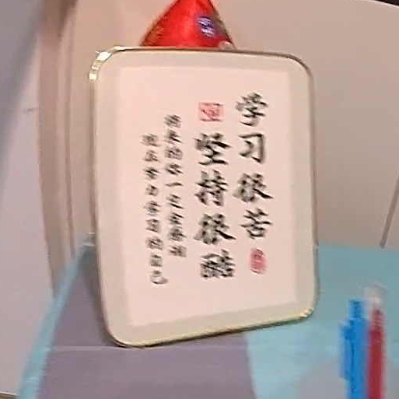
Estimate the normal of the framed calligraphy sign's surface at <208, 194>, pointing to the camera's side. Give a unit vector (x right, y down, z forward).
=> [0.26, -0.04, -0.97]
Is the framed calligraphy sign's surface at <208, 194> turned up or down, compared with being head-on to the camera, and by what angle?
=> 3° up
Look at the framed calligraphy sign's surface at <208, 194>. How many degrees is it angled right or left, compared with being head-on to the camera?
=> 16° right
